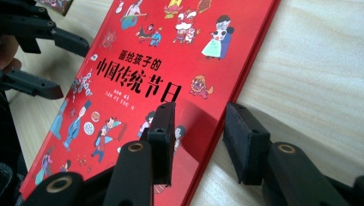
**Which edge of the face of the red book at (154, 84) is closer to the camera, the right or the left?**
right

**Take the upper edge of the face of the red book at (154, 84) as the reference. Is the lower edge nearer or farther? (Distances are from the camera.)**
nearer

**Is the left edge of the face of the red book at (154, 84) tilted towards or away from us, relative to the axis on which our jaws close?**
away

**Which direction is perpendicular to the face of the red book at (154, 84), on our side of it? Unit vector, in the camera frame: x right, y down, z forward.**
[-0.50, -0.27, -0.82]

